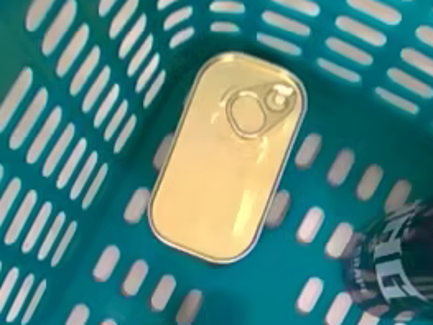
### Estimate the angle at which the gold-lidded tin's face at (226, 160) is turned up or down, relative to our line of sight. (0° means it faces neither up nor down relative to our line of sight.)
15° up

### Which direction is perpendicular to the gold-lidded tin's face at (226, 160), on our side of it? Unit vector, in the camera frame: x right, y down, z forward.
x=0.07, y=-0.25, z=-0.96

